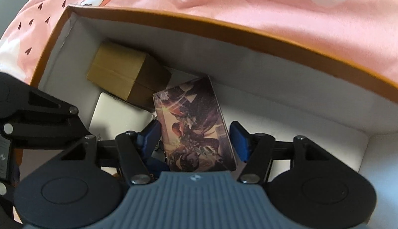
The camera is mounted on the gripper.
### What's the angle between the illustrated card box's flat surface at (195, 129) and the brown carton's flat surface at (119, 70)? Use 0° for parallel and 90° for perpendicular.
7°

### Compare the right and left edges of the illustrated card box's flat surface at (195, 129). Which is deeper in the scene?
The left edge

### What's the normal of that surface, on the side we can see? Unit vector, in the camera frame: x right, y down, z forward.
x=-0.21, y=-0.17, z=-0.96

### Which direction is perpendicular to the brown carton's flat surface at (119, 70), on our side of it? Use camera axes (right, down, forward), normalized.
x=-0.20, y=-0.05, z=-0.98

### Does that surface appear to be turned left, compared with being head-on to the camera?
Yes

